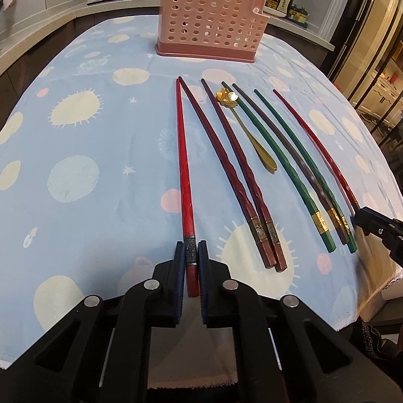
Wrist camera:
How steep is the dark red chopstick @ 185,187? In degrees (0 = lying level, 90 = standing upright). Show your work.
Ends: upper 177,78; lower 194,297
Axis, lower to upper (right, down, forward): (-0.11, -0.89, 0.44)
Up: (0.18, -0.43, -0.88)
Result: 1 degree
